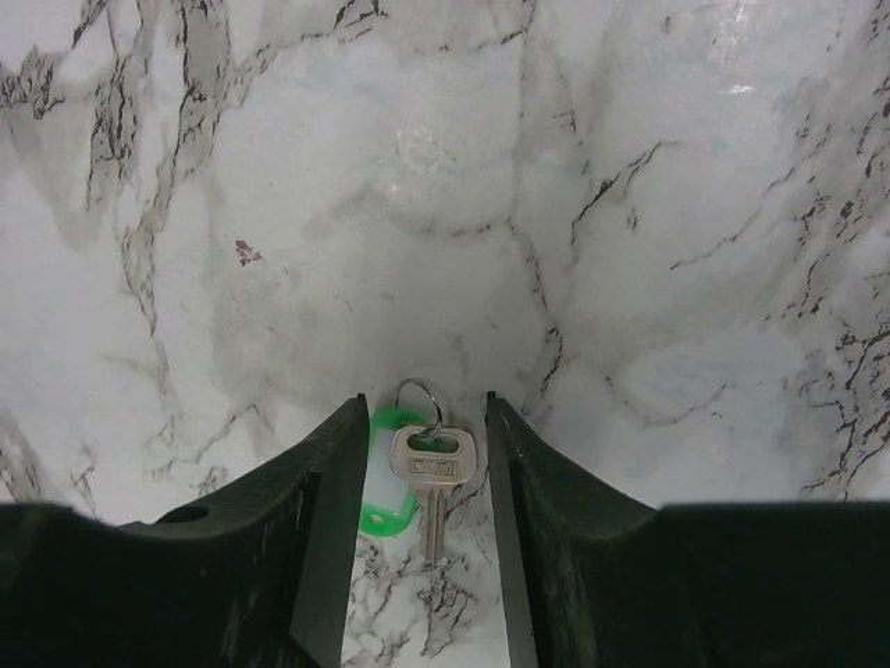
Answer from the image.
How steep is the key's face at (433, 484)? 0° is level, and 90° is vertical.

7°

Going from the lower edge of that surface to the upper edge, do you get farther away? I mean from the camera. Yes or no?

No

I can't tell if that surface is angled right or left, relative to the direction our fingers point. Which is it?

Left

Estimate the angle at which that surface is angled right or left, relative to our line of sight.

12° left

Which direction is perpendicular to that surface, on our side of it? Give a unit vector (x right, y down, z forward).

(-0.14, 0.42, -0.90)

